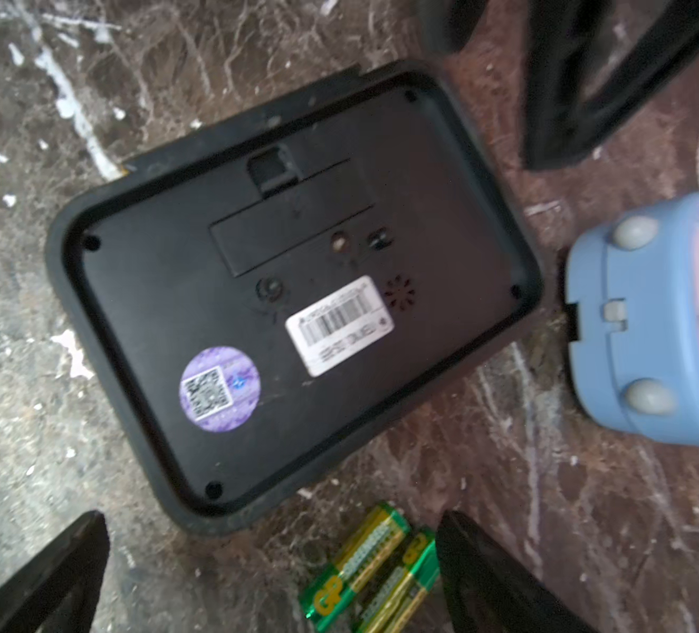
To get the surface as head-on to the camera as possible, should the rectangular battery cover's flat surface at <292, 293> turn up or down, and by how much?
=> turn it down by 12°
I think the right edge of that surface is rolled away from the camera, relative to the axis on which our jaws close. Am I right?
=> yep
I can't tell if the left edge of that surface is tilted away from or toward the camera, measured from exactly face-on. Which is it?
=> toward
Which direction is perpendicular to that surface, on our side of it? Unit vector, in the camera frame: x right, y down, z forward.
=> [0.36, -0.15, -0.92]
